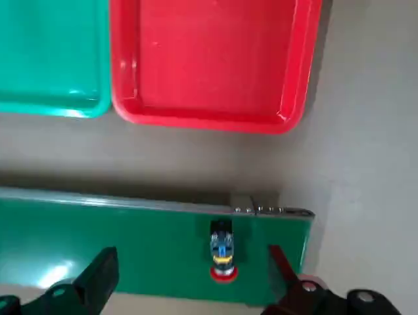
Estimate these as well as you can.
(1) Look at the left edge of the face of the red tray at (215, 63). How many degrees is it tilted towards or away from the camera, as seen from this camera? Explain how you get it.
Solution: Normal (right, down, forward): [-0.06, 0.27, -0.96]
Result: Away from the camera by 2 deg
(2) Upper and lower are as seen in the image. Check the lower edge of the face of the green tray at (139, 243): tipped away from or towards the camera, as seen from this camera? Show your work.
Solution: Normal (right, down, forward): [-0.04, 0.26, -0.96]
Result: Away from the camera
